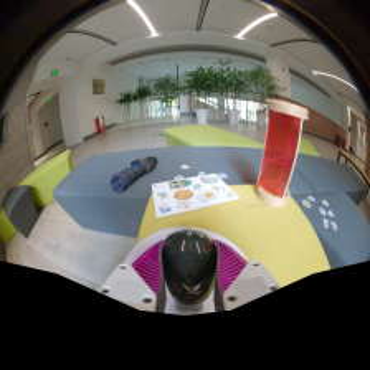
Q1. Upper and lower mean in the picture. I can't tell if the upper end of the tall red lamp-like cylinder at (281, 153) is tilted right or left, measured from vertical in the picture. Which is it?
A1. right

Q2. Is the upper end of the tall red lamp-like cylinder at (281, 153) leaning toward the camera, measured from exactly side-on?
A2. yes

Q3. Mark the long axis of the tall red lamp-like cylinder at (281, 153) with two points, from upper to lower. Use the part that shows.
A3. (287, 102) and (266, 204)

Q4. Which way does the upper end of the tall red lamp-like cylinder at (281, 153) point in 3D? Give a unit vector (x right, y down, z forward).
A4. (-0.08, -0.81, -0.58)

